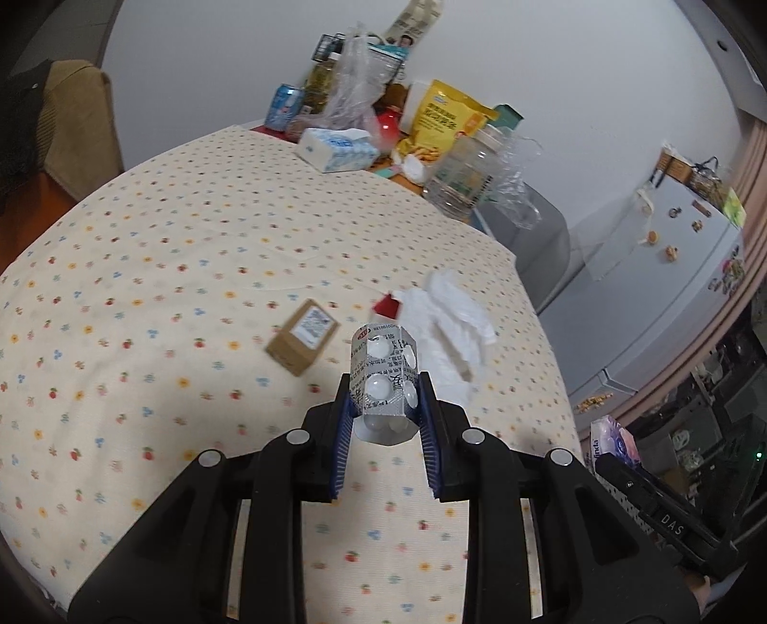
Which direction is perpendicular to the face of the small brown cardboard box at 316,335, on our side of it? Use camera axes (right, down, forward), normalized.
[0.60, -0.53, -0.61]
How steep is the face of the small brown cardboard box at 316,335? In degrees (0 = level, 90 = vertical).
11°
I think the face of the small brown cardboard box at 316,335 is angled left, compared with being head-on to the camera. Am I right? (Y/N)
N
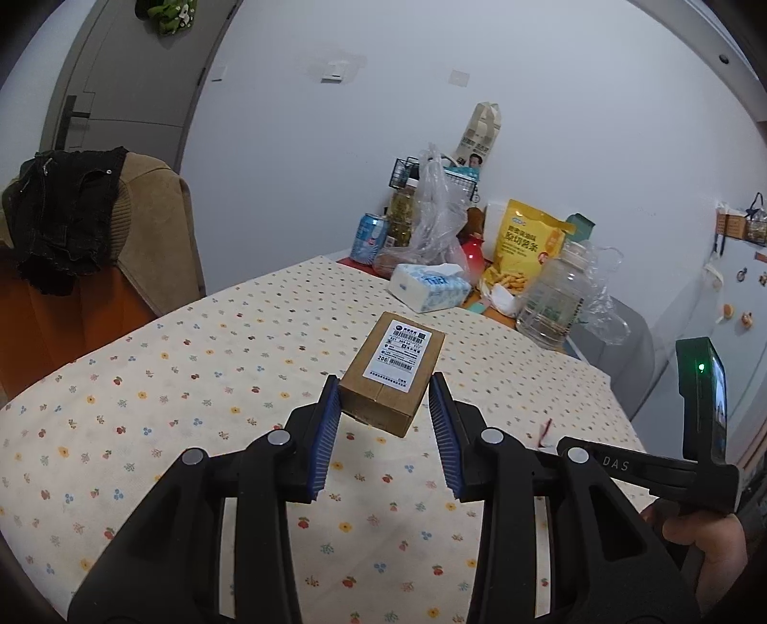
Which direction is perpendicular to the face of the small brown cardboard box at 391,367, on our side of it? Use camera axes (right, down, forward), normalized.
[0.14, -0.62, -0.77]
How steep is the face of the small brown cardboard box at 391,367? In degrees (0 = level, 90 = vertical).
28°
